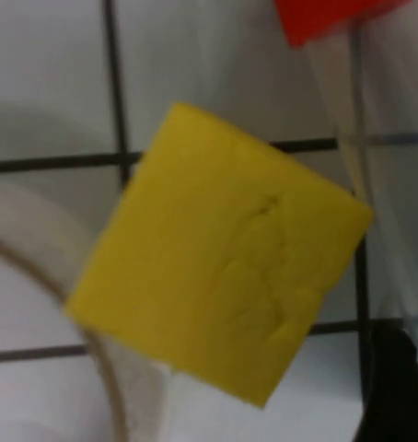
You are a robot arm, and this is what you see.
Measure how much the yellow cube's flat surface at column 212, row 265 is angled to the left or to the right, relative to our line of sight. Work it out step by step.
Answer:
Normal (right, down, forward): x=0.02, y=0.07, z=-1.00
Result: 1° to the right.
